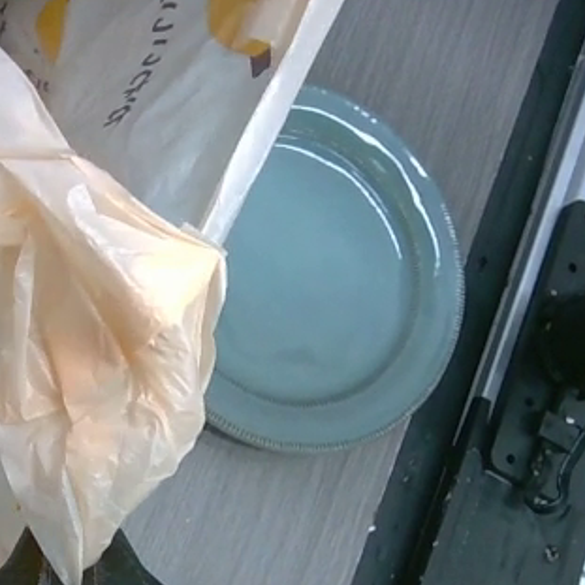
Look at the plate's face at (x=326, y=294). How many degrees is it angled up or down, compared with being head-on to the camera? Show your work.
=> Normal (right, down, forward): (0.45, -0.29, -0.84)
Result: up by 19°
